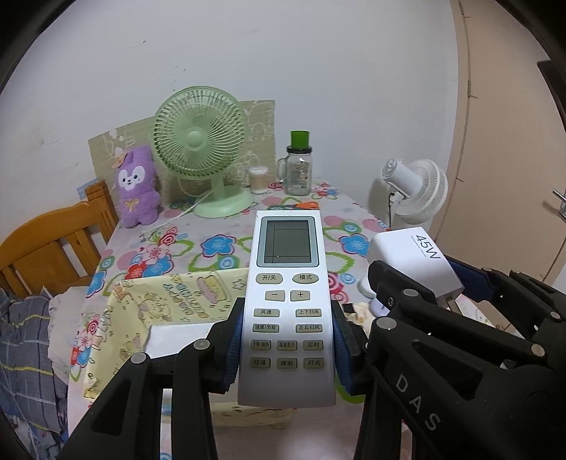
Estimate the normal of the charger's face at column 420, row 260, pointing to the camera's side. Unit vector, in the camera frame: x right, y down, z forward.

[-0.10, -0.73, -0.68]

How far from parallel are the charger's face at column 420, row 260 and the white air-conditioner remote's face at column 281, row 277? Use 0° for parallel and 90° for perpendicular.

6°

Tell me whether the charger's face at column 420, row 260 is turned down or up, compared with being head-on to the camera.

Up

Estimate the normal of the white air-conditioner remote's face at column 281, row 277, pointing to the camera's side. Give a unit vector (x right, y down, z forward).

[-0.02, -0.69, -0.72]

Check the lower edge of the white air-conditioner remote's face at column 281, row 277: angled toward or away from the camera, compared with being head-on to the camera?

Toward the camera

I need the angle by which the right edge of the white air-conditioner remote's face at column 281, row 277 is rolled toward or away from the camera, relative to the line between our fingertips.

Toward the camera by 1°

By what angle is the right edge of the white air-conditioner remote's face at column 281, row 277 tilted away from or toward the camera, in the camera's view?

Toward the camera by 1°

